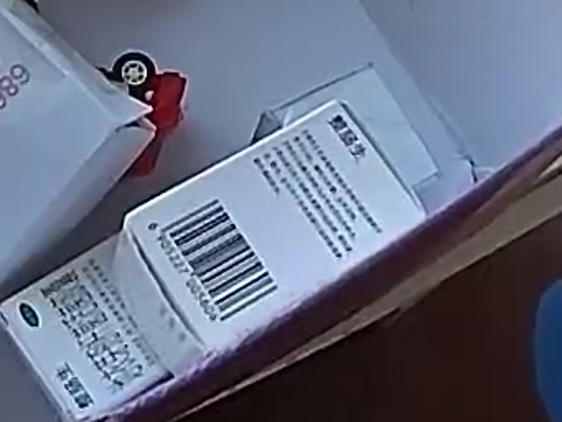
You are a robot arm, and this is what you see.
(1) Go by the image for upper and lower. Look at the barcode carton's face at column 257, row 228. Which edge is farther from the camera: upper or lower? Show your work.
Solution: Normal (right, down, forward): [0.23, -0.38, -0.90]
Result: Upper.
